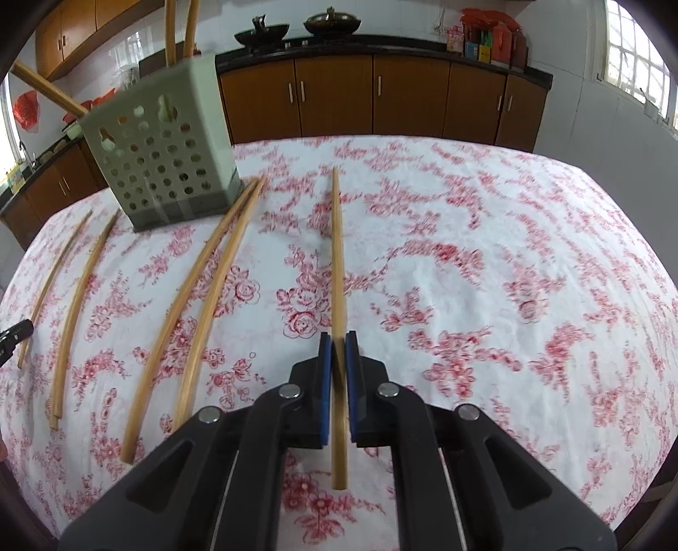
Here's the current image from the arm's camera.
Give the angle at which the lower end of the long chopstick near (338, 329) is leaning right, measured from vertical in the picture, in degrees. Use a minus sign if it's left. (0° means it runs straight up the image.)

1

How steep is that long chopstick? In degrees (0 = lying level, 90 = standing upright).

0°

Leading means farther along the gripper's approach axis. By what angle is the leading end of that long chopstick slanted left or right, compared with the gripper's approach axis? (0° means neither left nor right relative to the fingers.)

left by 1°

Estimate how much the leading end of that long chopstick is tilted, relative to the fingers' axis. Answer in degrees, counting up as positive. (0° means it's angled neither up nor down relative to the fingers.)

35

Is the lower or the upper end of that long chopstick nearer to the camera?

lower

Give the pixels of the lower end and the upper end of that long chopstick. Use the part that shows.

(341, 489) and (336, 167)

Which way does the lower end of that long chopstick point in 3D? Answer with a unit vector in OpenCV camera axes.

[0.02, 0.76, -0.64]

